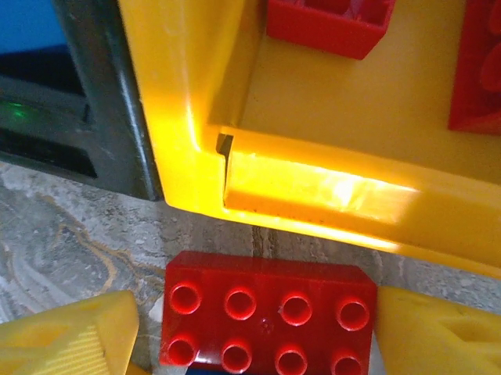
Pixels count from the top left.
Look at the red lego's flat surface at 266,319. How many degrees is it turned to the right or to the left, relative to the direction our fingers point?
left by 2 degrees
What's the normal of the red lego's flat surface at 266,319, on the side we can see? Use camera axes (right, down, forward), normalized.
x=-0.04, y=-0.01, z=-1.00
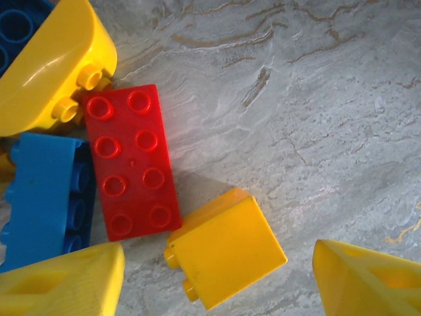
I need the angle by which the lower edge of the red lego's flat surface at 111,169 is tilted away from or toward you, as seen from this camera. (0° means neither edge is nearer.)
away by 3 degrees
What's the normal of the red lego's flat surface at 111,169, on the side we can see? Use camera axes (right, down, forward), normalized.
x=0.16, y=0.01, z=-0.99
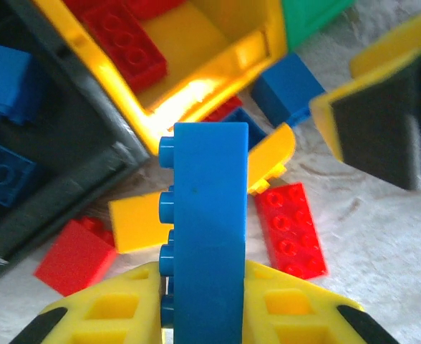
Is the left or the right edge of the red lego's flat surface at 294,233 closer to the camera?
left
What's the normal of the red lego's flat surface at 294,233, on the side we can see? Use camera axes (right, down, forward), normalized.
x=0.13, y=-0.17, z=-0.98
